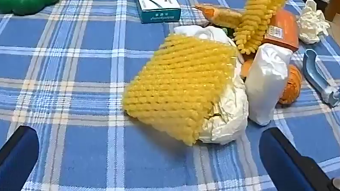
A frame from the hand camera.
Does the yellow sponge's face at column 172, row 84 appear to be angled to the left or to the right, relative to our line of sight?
To the left.

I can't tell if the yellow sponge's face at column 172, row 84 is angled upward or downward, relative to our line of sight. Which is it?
Upward.

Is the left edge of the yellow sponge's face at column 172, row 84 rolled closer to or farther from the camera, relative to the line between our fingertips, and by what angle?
33° farther from the camera.

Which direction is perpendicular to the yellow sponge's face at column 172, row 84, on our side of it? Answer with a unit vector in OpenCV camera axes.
[-0.48, -0.50, -0.72]

